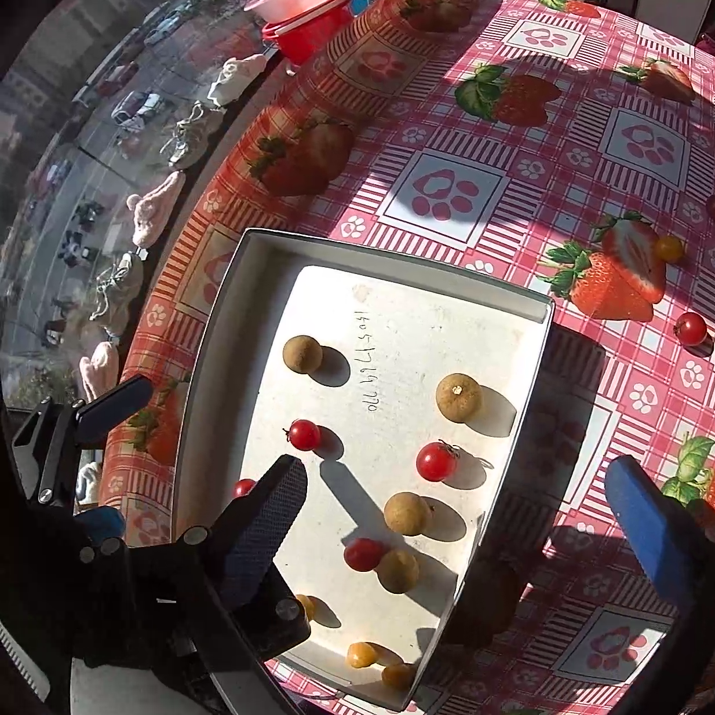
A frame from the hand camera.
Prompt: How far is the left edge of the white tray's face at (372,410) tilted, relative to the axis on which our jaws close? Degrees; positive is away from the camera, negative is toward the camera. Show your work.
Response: Normal (right, down, forward): [-0.36, -0.13, -0.93]
Line between the fingertips: [0.96, 0.00, -0.27]
Result: 6

